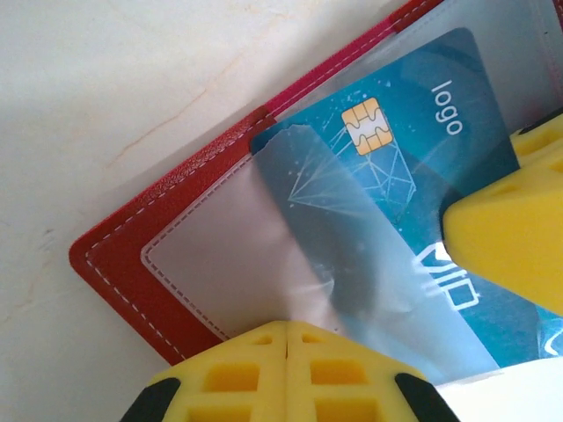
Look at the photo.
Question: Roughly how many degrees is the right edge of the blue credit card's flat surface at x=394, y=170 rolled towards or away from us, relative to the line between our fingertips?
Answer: Towards us by 6 degrees.

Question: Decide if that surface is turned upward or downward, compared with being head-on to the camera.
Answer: Downward.

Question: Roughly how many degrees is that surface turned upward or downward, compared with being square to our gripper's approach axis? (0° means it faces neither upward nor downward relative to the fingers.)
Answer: Upward by 10 degrees.

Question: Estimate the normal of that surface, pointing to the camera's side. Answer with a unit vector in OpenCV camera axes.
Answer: [-0.12, 0.27, -0.95]

